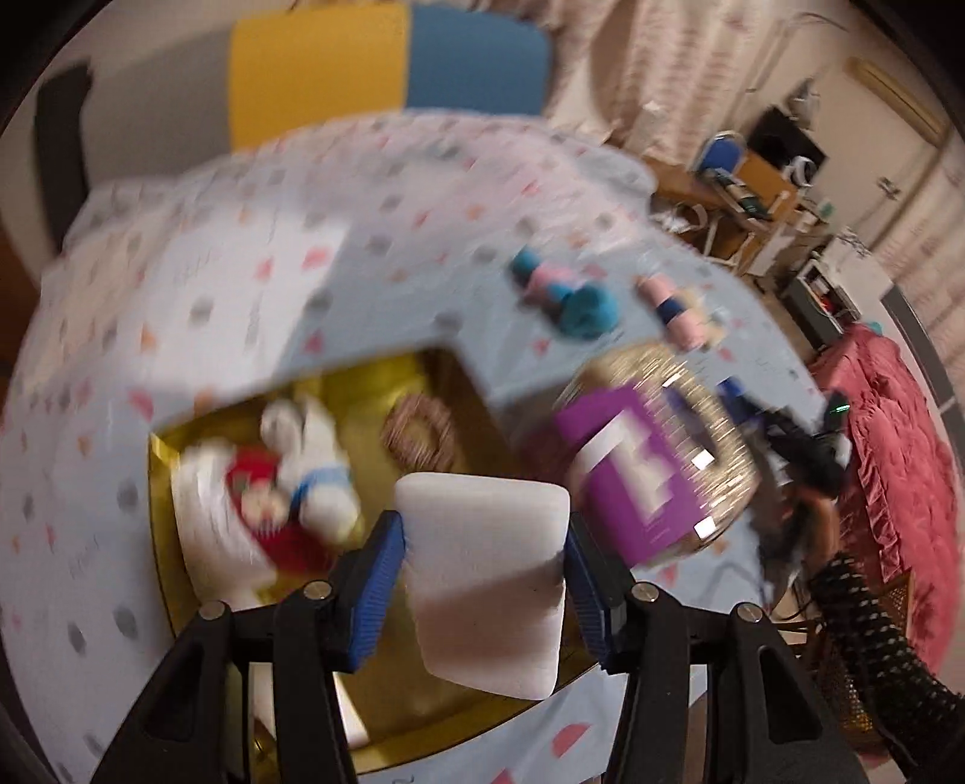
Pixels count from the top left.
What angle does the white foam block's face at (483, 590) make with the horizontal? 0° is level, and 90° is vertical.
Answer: 43 degrees
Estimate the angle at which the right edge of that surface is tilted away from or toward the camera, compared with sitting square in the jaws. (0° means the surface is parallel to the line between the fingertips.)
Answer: Toward the camera by 14 degrees
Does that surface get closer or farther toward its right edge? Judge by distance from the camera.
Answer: Closer
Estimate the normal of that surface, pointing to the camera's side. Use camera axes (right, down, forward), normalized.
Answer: x=-0.22, y=0.02, z=-0.97
